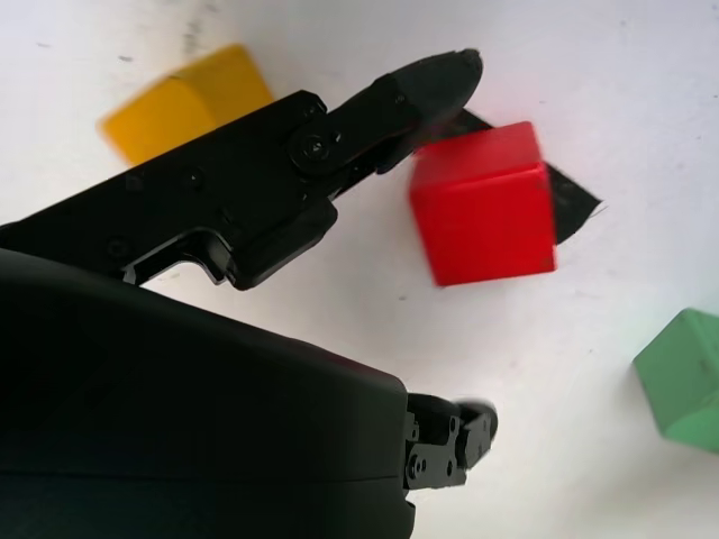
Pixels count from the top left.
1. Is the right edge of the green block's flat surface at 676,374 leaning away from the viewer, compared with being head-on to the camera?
Nope
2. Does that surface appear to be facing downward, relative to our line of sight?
Nope
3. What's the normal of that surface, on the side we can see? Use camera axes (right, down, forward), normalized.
(-0.97, -0.25, 0.03)
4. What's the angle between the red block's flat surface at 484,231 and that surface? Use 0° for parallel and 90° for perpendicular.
87°
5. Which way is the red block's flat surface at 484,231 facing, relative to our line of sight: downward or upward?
Downward
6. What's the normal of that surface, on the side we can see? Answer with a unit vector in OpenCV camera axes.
(-0.23, 0.65, -0.73)
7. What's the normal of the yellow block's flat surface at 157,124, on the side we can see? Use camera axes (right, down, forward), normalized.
(-0.22, 0.60, -0.77)
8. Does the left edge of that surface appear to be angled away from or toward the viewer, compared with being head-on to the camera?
Away from the viewer
